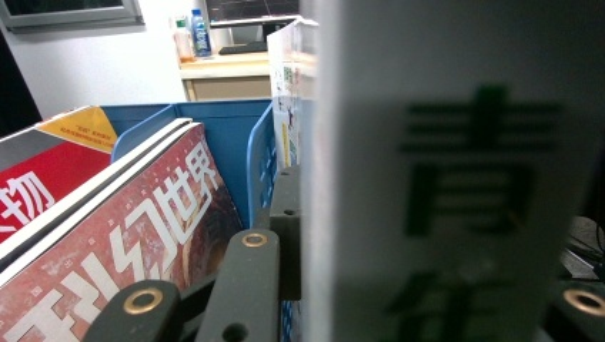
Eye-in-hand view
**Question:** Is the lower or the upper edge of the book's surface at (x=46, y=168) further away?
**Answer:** Upper.

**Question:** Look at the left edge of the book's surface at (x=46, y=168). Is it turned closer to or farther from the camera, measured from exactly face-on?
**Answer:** Closer.

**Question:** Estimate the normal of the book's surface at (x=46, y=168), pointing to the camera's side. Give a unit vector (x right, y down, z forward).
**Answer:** (0.92, -0.17, -0.34)

